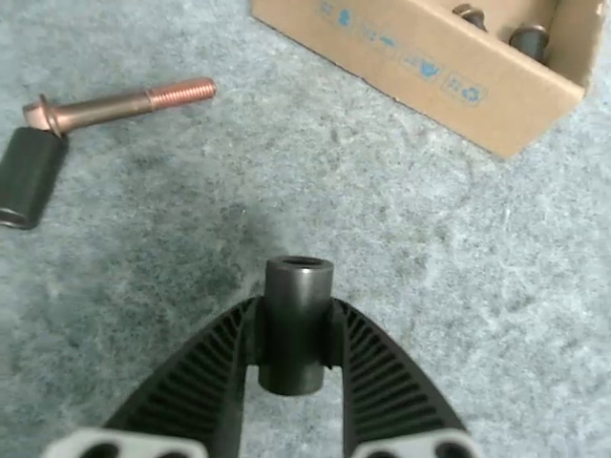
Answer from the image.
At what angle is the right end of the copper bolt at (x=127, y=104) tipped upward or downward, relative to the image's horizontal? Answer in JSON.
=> {"direction": "up", "degrees": 12}
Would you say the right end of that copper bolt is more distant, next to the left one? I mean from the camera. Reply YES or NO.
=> YES
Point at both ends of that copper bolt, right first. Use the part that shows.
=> (x=215, y=85) and (x=28, y=127)
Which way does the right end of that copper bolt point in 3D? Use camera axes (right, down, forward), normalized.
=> [0.83, -0.36, 0.44]
